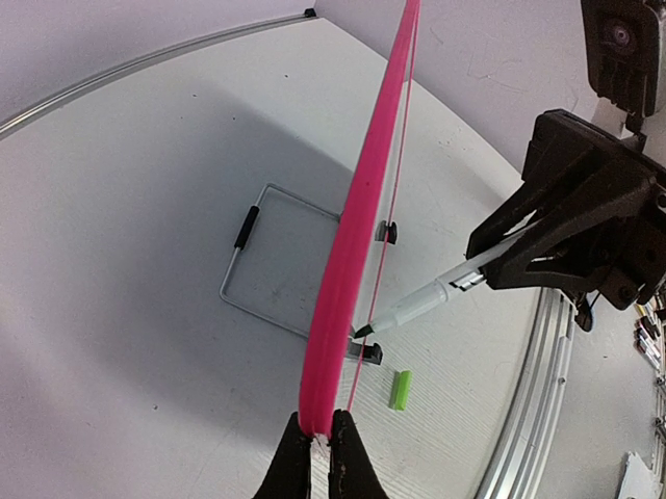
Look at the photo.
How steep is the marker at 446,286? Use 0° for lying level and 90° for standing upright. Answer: 31°.
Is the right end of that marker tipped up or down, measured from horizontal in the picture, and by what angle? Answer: 33° up.
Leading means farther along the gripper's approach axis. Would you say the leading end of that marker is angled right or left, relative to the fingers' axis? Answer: Right.
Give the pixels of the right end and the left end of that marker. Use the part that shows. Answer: 533,226 and 355,340
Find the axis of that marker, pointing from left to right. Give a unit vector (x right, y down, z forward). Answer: x=0.87, y=-0.49, z=0.06
